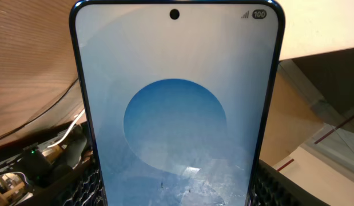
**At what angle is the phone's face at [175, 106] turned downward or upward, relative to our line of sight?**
Downward by 21°.

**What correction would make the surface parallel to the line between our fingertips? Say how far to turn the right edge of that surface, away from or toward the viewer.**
Turn it away from the viewer by 1°.

